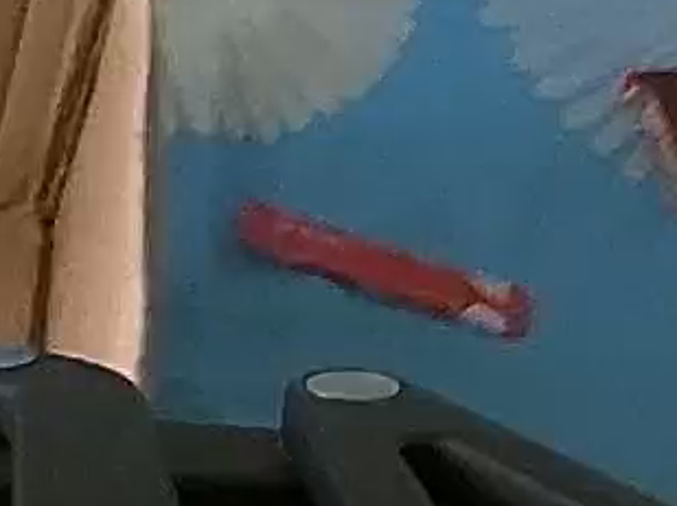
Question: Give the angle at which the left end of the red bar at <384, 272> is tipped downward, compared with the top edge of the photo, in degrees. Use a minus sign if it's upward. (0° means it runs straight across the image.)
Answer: -18

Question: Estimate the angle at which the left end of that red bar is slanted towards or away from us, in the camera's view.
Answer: Towards by 5 degrees

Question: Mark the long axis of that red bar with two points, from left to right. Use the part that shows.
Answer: <235, 222> and <532, 321>

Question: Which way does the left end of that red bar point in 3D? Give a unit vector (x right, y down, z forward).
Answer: (-0.94, -0.32, -0.05)

